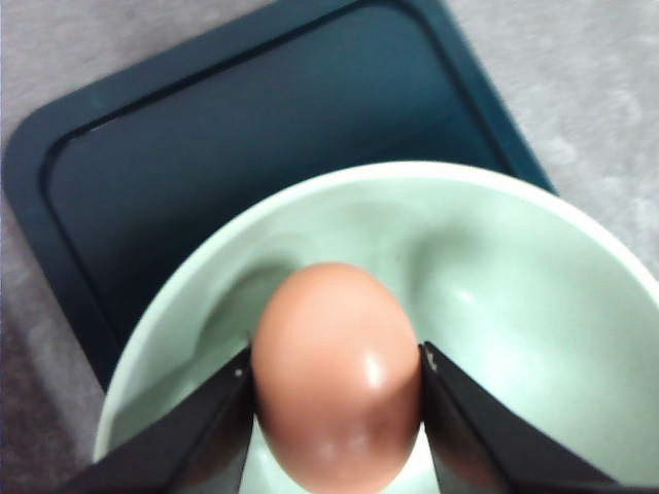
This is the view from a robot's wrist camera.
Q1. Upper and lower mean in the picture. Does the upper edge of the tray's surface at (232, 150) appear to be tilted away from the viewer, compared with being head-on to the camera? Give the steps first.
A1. Normal (right, down, forward): (0.06, -0.11, -0.99)
Result: Yep.

